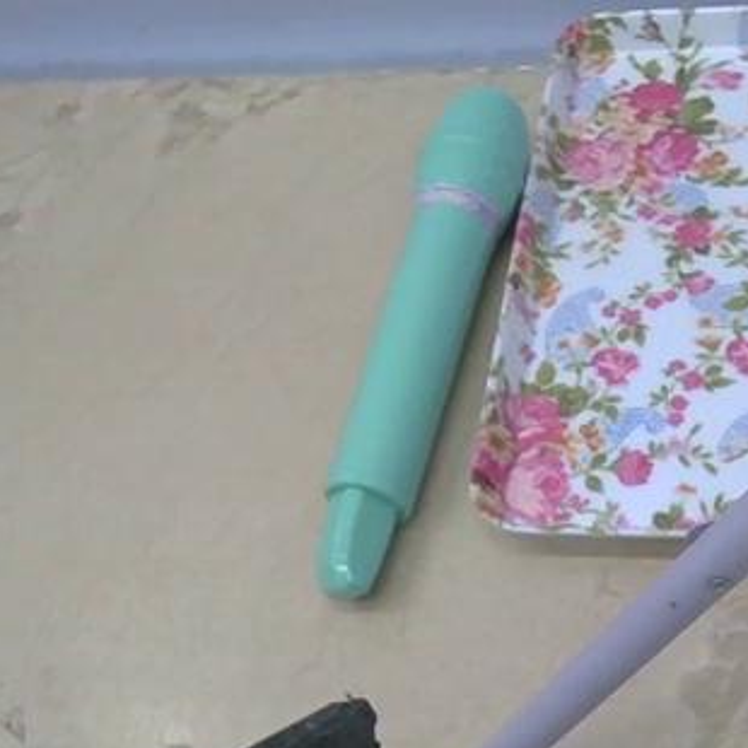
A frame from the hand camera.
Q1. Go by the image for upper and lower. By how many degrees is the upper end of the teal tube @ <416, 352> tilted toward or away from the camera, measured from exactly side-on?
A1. 35° away

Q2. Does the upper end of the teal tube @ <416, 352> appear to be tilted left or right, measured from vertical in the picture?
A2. right

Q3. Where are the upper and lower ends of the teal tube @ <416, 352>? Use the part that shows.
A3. <499, 91> and <339, 598>

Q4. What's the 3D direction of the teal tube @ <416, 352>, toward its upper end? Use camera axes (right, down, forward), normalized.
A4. (0.28, -0.81, 0.51)

